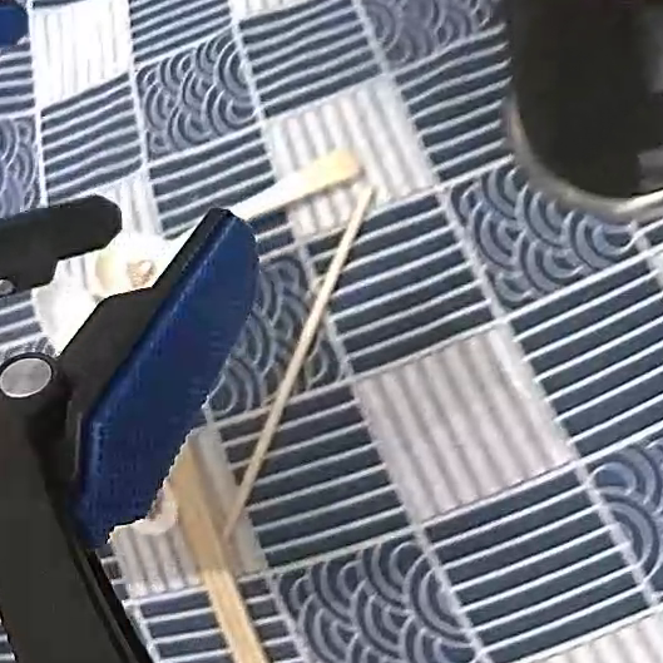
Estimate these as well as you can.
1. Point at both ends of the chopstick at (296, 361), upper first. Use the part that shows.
(371, 185) and (226, 537)
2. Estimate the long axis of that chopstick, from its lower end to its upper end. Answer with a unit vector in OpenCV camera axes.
[0.38, -0.92, 0.11]
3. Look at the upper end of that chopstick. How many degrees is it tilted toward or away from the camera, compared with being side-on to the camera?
3° away from the camera
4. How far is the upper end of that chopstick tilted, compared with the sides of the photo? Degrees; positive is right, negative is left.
22
